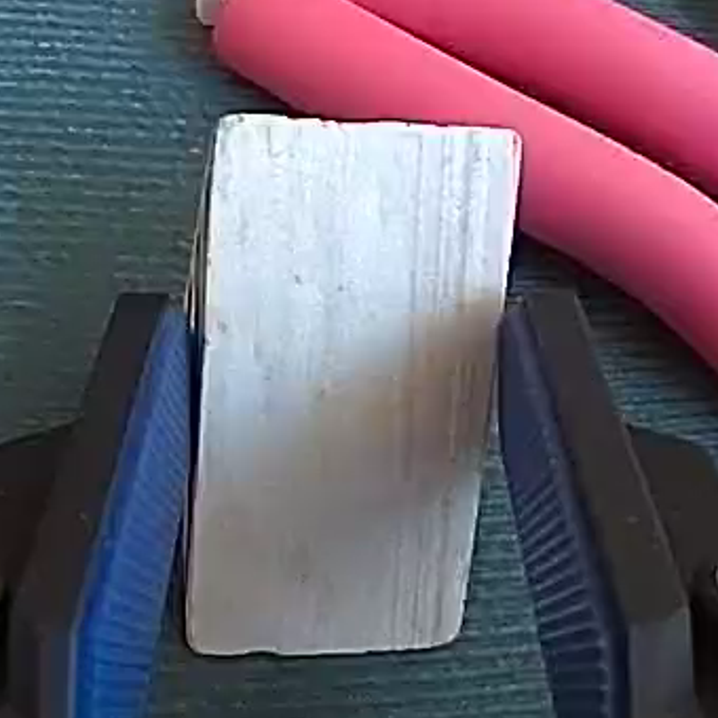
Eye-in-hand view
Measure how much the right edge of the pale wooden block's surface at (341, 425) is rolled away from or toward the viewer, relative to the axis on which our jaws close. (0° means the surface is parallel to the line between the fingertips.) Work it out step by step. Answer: Normal (right, down, forward): x=0.15, y=0.34, z=-0.93
Line between the fingertips: x=1.00, y=0.00, z=0.03
Result: Away from the viewer by 7°.
